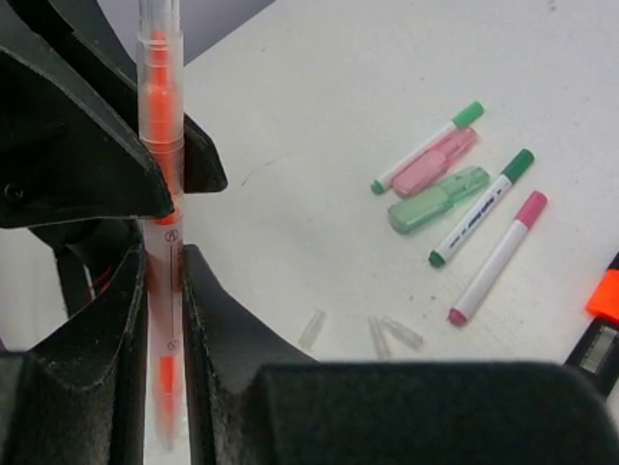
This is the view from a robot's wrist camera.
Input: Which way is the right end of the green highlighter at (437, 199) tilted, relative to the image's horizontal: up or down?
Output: Up
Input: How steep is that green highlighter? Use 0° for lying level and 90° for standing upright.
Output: 2 degrees
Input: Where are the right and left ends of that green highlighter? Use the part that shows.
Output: (486, 172) and (391, 224)
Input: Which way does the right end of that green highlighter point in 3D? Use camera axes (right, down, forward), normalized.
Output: x=0.87, y=-0.50, z=0.02
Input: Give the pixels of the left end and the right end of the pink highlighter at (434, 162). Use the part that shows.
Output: (396, 193) and (473, 130)
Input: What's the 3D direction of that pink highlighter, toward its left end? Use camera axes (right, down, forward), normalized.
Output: x=-0.76, y=0.62, z=-0.17
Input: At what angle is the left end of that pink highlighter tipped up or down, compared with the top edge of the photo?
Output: Down by 39 degrees
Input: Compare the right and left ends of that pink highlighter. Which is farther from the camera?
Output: The right end
